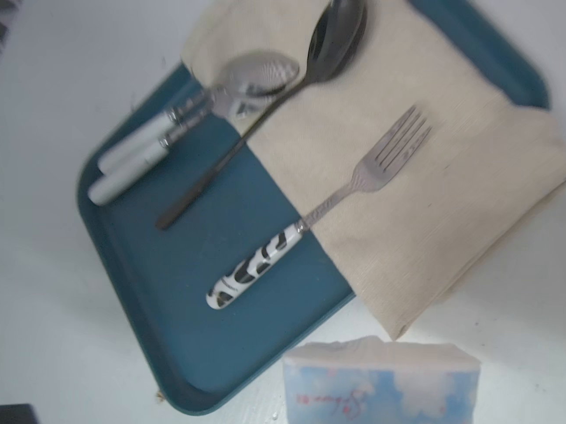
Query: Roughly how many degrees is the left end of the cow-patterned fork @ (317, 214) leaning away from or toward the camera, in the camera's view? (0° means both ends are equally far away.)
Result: 7° away
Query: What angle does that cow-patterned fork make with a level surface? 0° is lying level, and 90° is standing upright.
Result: 0°
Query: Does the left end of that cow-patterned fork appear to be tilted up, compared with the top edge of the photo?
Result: no
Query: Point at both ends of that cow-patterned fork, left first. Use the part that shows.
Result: (208, 304) and (429, 124)
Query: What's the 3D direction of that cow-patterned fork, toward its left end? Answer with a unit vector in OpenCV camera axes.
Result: [-0.77, 0.61, 0.18]
